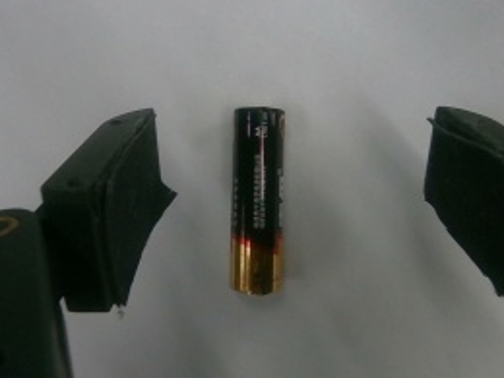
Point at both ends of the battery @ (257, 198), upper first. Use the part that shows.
(259, 107) and (255, 293)

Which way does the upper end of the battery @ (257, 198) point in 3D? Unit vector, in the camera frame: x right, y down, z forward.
(0.02, -0.99, -0.13)

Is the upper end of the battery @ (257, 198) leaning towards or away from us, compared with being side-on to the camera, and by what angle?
9 degrees towards us

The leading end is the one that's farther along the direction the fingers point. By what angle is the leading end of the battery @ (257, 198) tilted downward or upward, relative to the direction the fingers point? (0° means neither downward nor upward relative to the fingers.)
74 degrees upward

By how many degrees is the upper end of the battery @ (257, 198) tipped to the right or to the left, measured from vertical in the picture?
1 degree to the right

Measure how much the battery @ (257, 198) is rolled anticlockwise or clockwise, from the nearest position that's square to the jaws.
1 degree clockwise

